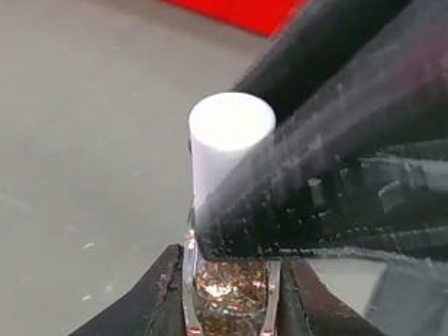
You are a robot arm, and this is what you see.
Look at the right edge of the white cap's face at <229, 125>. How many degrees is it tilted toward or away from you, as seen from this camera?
1° away.

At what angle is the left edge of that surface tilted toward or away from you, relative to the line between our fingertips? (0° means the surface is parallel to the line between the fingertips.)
2° toward.

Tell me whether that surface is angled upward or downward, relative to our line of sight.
Up.

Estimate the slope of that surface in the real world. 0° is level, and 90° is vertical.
18°.

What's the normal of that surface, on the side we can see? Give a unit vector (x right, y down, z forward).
x=0.01, y=-0.61, z=-0.79

